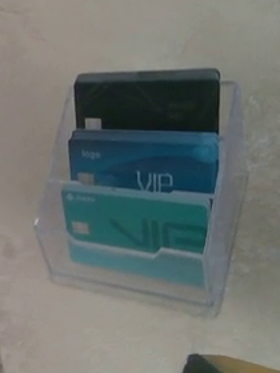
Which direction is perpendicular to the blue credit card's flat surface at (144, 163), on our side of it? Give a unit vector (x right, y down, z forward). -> [-0.35, 0.30, -0.89]
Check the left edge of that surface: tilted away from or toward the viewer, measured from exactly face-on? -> away from the viewer
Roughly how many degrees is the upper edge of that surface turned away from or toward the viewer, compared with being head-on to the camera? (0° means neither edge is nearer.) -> 16° toward the viewer
